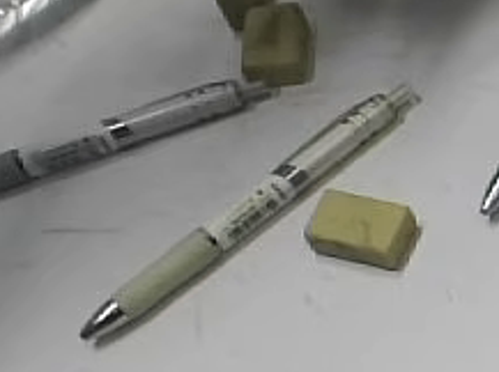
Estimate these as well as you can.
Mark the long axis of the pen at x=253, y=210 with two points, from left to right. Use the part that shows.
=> x=86, y=341 and x=409, y=87
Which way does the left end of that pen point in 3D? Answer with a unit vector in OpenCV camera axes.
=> [-0.75, 0.63, -0.19]
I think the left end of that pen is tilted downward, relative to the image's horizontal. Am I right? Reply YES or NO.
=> YES
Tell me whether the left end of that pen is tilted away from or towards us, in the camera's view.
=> towards
